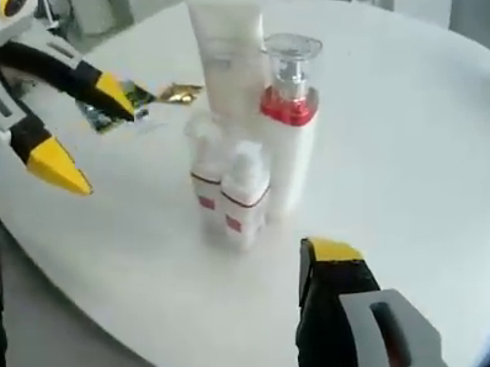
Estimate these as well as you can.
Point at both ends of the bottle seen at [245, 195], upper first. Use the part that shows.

[248, 141] and [238, 249]

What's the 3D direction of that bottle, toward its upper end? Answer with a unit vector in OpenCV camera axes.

x=0.05, y=-0.74, z=-0.67

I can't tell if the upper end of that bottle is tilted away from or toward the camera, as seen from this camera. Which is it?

Toward the camera.

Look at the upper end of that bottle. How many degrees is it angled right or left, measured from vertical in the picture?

5° right.

